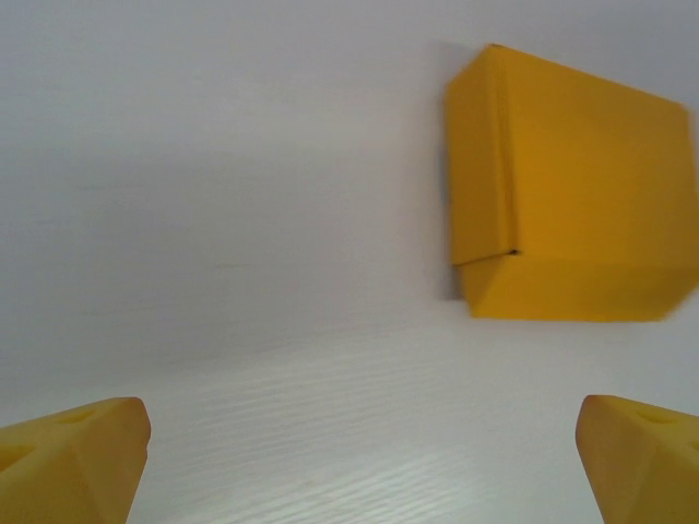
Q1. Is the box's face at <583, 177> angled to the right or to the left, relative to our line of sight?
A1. To the right.

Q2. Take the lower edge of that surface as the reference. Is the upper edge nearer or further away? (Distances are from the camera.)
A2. Further away.

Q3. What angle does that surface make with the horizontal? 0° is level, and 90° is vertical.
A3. 2°.

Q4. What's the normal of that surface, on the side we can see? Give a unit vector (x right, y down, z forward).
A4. x=0.35, y=-0.16, z=-0.92

